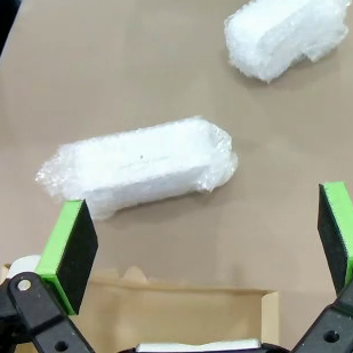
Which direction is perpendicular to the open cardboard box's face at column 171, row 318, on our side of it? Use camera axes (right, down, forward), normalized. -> [-0.09, -0.28, -0.96]
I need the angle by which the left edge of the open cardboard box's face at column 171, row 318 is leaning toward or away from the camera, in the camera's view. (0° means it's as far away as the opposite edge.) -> 6° away
